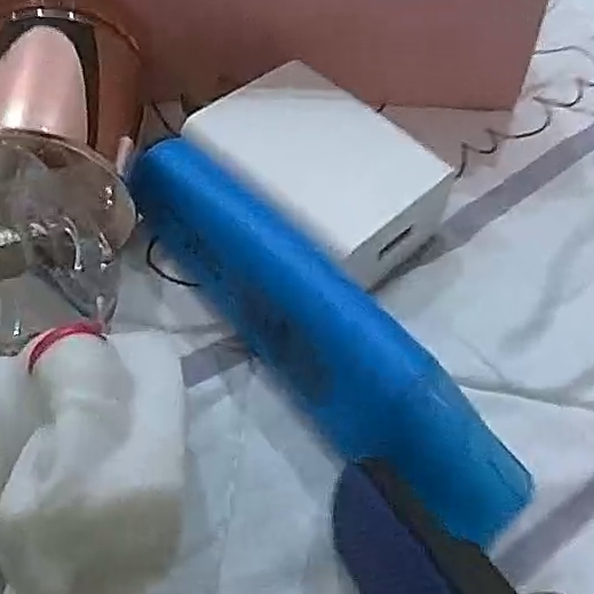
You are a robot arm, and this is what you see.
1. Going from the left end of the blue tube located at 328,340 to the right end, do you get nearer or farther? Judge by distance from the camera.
Nearer
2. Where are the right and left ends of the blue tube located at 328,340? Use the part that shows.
506,526 and 136,161
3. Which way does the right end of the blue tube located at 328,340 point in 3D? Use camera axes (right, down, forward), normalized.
x=0.69, y=0.64, z=-0.35
